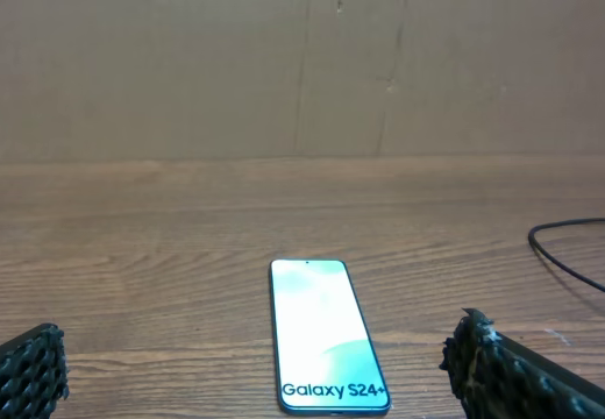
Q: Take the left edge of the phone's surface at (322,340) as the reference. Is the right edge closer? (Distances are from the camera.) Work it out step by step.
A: Normal (right, down, forward): (0.09, -0.85, -0.52)
Result: no
